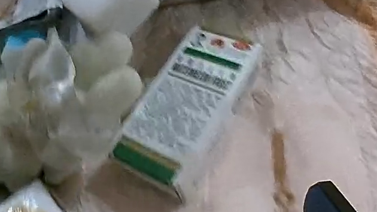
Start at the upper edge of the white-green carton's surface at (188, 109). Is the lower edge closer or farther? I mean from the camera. closer
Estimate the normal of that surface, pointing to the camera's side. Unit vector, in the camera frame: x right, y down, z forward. (-0.10, -0.53, -0.84)
